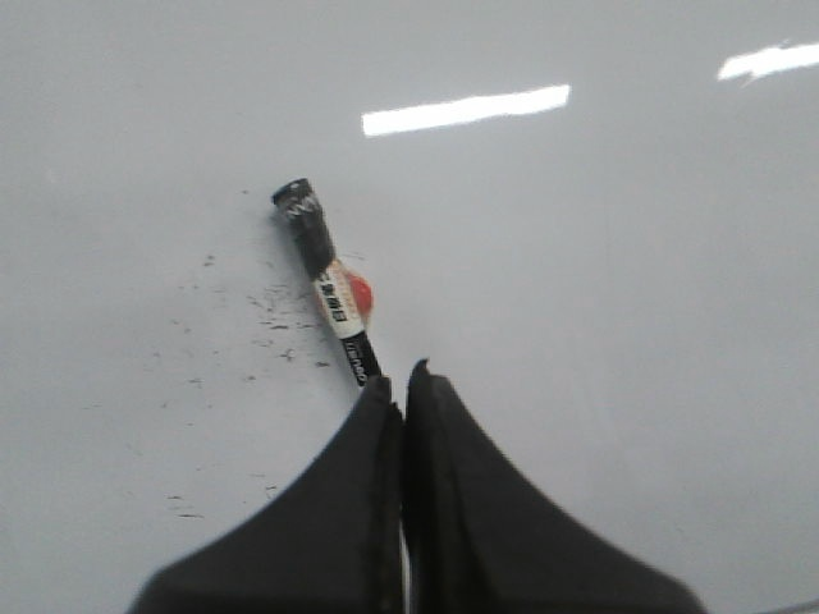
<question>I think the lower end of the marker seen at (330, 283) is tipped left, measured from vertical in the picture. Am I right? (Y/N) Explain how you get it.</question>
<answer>Ends: lower (371, 381); upper (288, 183)
Result: N</answer>
